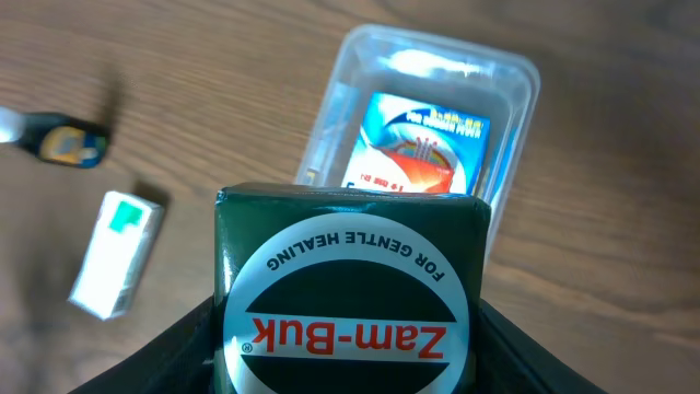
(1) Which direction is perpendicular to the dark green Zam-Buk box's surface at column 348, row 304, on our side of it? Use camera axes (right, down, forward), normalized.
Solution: (0.03, 0.02, -1.00)
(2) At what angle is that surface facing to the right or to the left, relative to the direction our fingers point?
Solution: to the right by 2°
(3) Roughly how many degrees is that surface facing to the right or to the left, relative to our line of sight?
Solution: to the right by 2°
